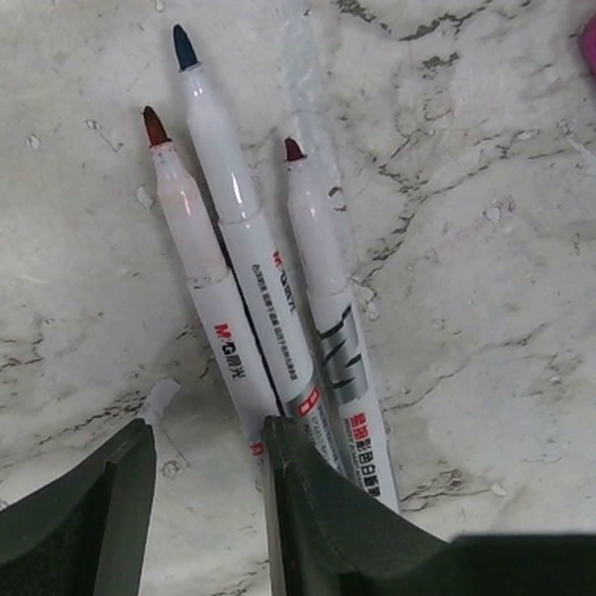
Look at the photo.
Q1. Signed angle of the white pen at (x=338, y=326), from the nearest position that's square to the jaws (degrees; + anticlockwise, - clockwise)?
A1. 17

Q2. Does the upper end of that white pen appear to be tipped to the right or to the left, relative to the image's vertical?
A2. to the left

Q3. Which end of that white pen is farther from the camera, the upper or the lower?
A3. the lower end

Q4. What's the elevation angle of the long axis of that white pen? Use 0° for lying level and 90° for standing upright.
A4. 2 degrees

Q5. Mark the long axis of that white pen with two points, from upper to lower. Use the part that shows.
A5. (x=291, y=138) and (x=383, y=514)

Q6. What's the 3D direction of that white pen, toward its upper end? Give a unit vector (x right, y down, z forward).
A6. (-0.24, -0.86, -0.45)

